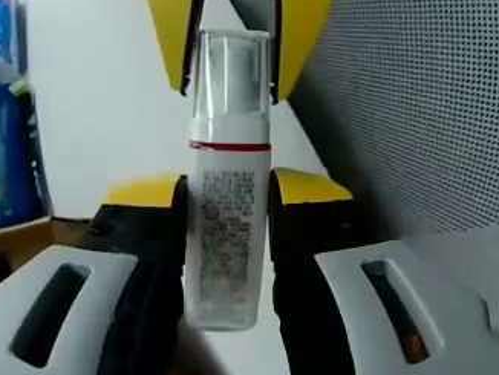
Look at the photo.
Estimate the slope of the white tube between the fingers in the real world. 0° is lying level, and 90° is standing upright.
16 degrees
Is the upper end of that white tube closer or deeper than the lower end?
closer
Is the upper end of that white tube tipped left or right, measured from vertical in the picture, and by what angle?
right by 3 degrees
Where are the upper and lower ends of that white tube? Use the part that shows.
(236,31) and (219,329)
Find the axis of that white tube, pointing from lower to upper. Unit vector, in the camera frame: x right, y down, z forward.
[0.05, -0.99, -0.15]
